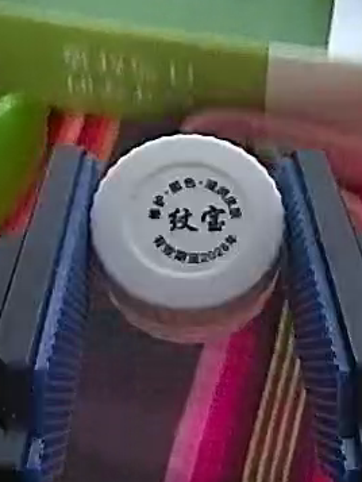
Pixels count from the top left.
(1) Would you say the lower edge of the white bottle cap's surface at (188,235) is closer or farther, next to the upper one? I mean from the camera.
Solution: closer
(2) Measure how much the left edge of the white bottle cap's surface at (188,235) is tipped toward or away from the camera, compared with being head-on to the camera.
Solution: away from the camera by 2°
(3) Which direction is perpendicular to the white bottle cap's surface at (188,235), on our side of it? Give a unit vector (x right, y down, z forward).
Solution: [-0.05, -0.26, -0.96]
